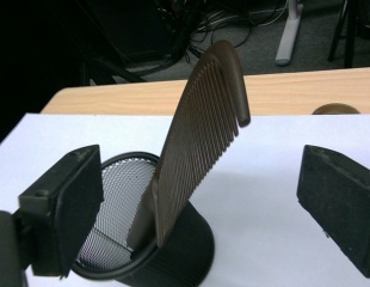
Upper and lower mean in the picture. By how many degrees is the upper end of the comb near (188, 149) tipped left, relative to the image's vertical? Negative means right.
-26

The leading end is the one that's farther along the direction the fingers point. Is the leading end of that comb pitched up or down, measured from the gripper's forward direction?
Down

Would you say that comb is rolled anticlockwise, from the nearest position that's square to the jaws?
No

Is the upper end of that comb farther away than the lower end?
No

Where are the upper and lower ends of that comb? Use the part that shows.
(237, 46) and (138, 252)

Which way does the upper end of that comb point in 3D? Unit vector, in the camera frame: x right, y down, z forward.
[0.30, -0.66, -0.69]

